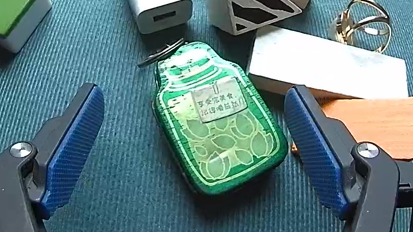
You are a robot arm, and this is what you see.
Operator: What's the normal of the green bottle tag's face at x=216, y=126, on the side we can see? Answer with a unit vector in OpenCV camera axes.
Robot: x=0.10, y=-0.31, z=-0.94
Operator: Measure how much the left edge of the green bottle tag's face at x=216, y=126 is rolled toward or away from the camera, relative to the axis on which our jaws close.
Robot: 2 deg toward.
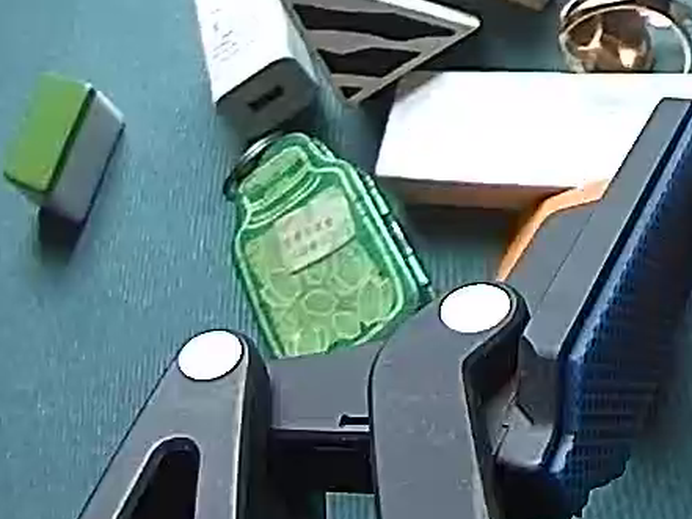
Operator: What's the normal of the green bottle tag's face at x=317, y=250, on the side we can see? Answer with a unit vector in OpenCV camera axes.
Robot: x=-0.49, y=-0.40, z=-0.77
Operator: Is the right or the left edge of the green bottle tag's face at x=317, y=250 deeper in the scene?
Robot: Left.
